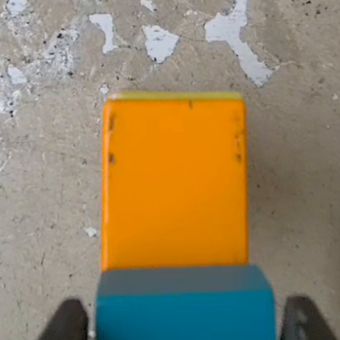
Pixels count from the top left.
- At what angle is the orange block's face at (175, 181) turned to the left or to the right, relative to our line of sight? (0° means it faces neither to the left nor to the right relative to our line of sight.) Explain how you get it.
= Normal (right, down, forward): (0.05, 0.12, -0.99)
Result: Right by 4°
